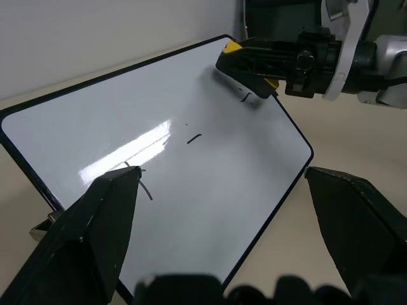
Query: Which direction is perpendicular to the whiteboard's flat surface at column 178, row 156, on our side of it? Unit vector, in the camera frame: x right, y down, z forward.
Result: (0.51, -0.34, -0.79)
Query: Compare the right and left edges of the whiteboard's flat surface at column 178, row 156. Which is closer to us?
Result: The left edge.
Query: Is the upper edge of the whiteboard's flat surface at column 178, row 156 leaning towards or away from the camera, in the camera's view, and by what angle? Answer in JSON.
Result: {"direction": "away", "degrees": 21}
